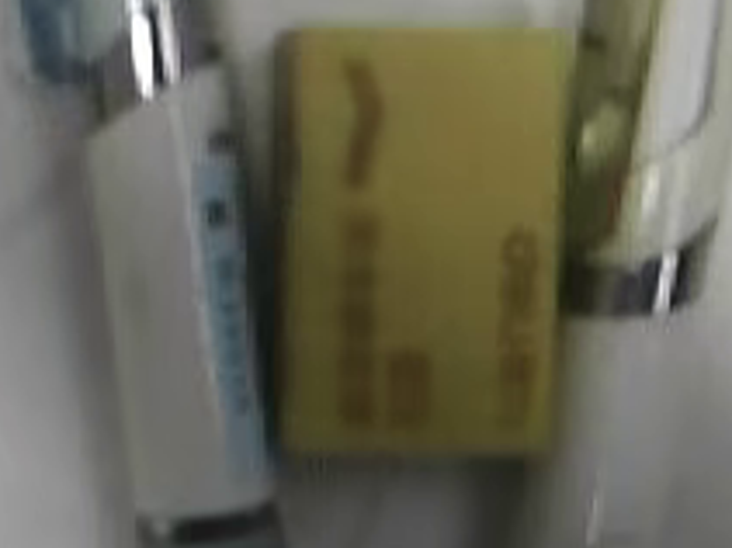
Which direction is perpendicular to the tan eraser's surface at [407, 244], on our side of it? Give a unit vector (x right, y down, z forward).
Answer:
x=0.21, y=-0.01, z=-0.98
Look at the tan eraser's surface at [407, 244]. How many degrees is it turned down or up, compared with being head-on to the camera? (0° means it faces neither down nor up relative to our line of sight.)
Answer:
Up by 2°
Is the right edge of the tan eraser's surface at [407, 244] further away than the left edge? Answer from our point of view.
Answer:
Yes
